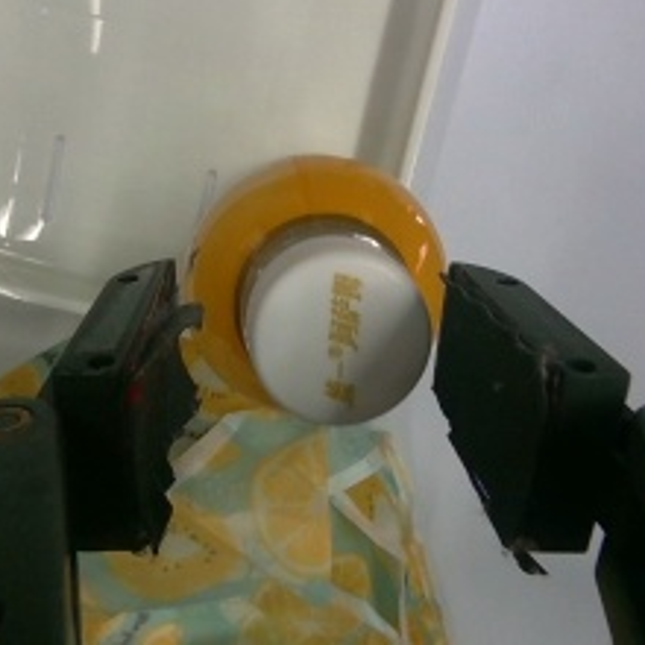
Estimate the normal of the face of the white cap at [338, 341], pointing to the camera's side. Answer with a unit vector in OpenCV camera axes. [0.11, 0.26, -0.96]
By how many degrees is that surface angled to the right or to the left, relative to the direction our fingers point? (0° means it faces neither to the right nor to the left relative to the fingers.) 0°
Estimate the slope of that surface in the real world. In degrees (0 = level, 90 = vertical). 2°
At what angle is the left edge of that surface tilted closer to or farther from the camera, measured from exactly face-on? 8° closer
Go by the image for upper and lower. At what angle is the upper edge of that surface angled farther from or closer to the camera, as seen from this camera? 17° closer
